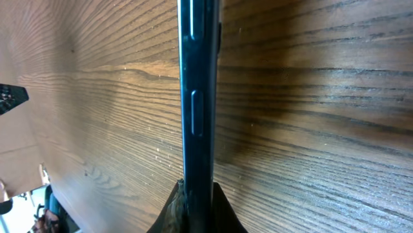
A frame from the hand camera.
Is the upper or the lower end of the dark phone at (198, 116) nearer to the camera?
Upper.

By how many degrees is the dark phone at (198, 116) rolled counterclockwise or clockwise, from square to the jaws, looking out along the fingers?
0 degrees.

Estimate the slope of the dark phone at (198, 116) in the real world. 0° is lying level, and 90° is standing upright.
2 degrees.

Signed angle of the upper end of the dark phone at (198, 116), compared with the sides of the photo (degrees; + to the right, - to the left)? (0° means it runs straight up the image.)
0

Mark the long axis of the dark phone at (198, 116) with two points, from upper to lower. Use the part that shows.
(197, 0) and (199, 232)

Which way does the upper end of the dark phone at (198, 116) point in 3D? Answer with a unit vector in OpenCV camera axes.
x=0.00, y=-0.96, z=-0.29

